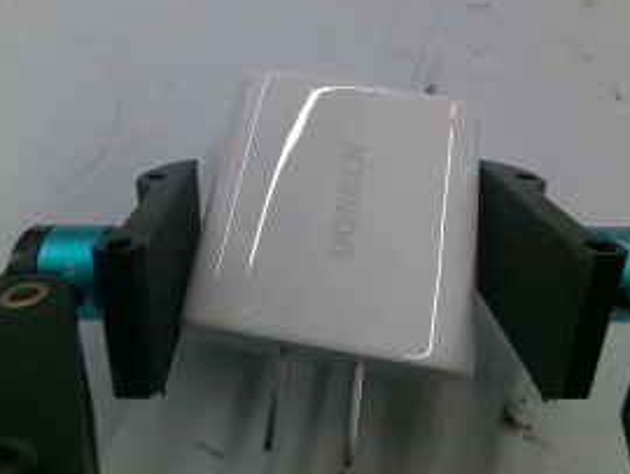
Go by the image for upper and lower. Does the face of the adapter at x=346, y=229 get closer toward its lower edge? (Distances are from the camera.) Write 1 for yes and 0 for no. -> 1
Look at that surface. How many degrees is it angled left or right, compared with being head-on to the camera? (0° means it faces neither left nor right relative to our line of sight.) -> Right by 6°.
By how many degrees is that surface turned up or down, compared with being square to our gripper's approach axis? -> Up by 40°.
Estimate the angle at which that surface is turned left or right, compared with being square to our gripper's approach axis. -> 0°.
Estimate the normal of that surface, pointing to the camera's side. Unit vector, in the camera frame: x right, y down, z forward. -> x=0.04, y=-0.30, z=-0.95
